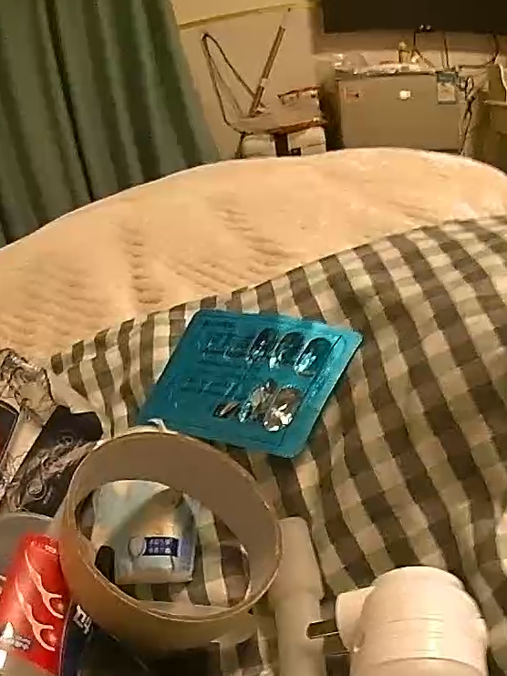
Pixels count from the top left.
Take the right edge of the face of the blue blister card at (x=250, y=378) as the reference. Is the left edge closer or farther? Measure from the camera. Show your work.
Normal (right, down, forward): (-0.42, -0.59, -0.69)
Result: farther
